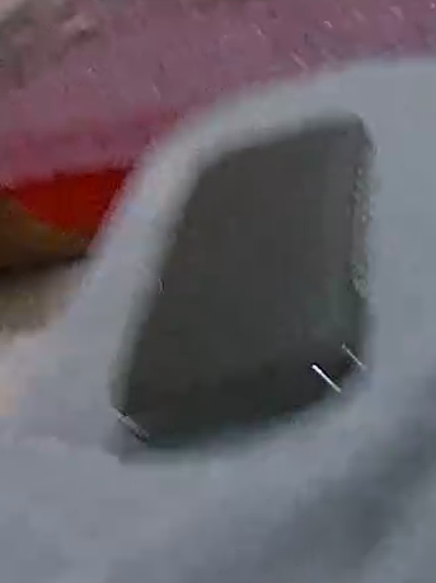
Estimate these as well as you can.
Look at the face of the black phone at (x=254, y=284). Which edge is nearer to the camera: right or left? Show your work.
Normal (right, down, forward): x=-0.37, y=-0.76, z=-0.53
Result: Right
